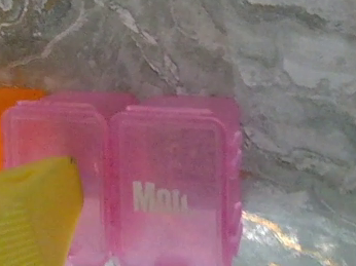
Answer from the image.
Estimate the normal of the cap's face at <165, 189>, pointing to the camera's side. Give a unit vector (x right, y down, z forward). [-0.29, 0.31, -0.91]
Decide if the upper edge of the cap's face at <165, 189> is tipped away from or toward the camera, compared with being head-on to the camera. toward
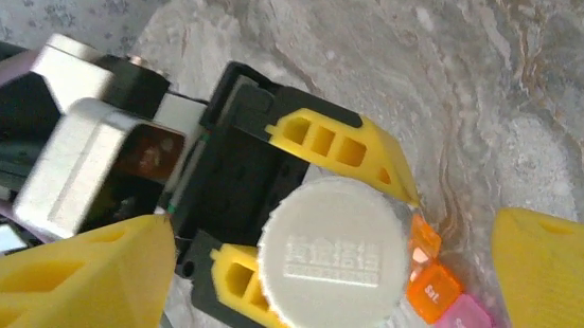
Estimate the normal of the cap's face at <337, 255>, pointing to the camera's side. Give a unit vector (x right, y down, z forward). [-0.11, -0.06, -0.99]
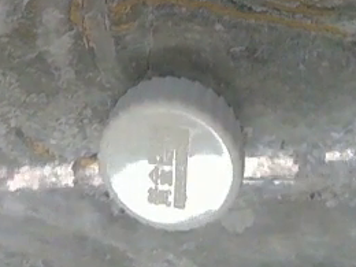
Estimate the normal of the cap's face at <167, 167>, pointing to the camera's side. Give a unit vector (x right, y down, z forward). [-0.12, 0.50, -0.86]
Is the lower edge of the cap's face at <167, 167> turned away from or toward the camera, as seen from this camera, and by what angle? 34° away
